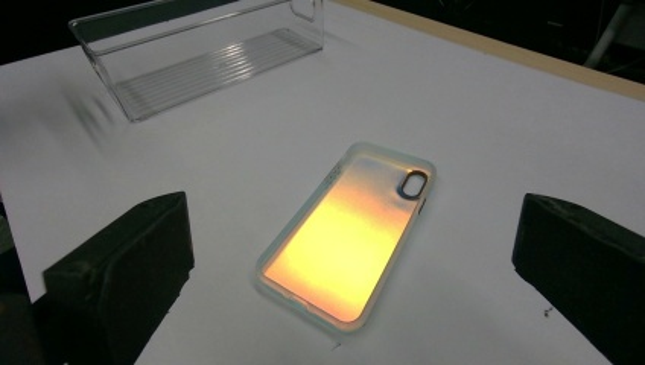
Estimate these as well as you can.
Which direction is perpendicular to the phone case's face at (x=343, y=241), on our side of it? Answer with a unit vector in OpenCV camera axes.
(-0.03, -0.69, -0.72)

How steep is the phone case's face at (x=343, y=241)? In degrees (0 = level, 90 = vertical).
0°

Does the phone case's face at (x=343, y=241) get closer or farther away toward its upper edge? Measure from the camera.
farther away

